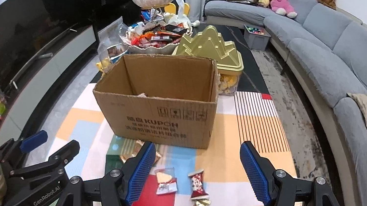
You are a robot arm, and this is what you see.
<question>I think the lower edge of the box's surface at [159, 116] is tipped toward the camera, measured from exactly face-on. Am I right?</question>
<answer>No</answer>
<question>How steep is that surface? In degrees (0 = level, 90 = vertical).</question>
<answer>88 degrees</answer>
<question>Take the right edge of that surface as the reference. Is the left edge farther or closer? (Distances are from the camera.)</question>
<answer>Farther</answer>
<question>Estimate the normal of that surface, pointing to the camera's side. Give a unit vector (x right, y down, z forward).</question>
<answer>[-0.16, 0.71, -0.69]</answer>
